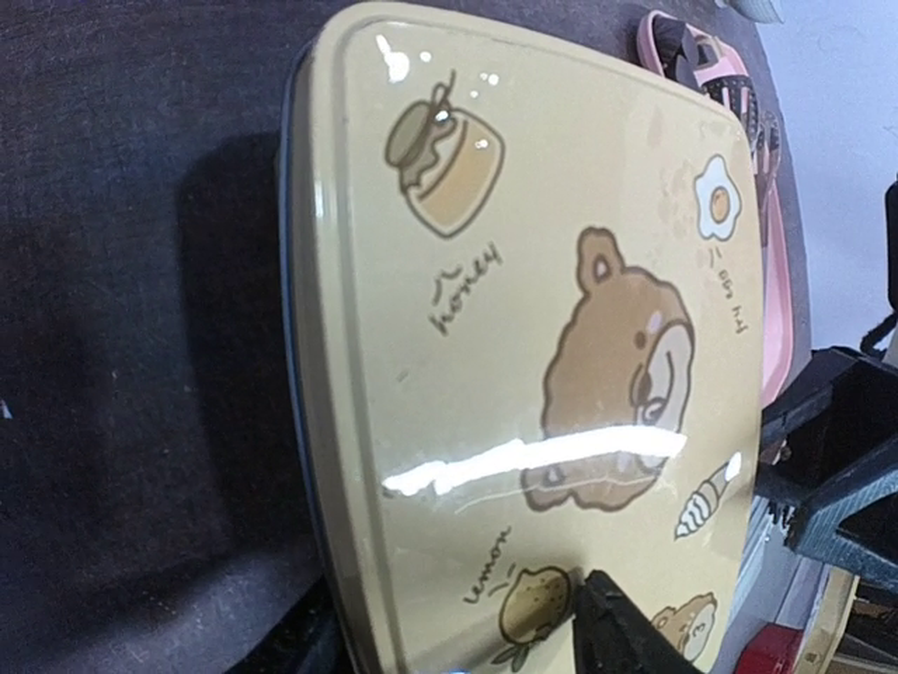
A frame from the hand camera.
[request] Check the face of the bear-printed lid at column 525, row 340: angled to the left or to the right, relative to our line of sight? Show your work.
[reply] Normal (right, down, forward): [0.44, 0.05, -0.90]
Result: to the right
